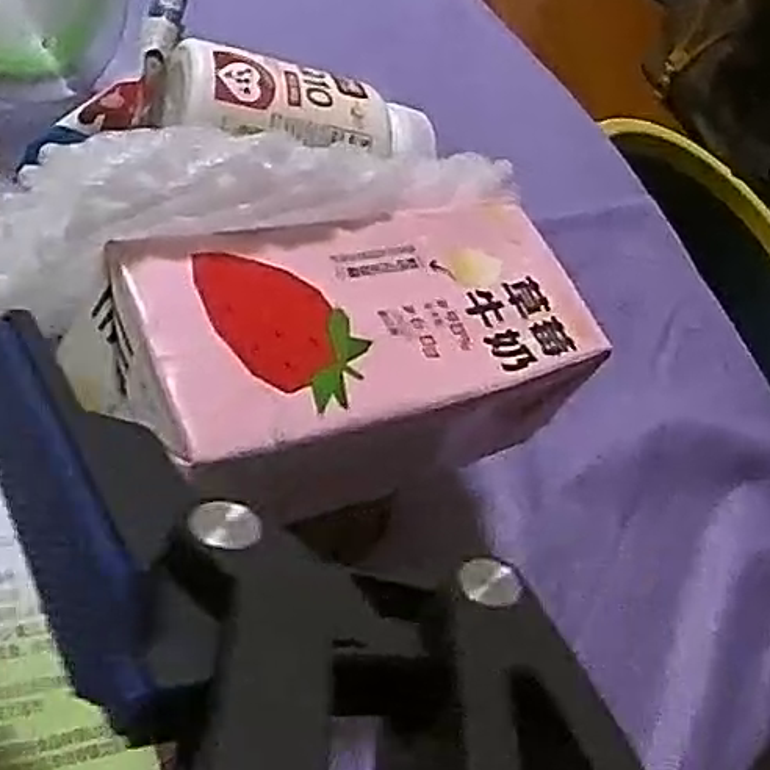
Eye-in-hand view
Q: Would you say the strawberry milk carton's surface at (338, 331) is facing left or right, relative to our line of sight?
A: Right
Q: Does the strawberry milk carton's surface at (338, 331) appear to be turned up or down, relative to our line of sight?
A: Up
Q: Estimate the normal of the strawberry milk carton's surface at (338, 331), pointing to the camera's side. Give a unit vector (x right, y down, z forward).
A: (0.53, -0.55, -0.64)
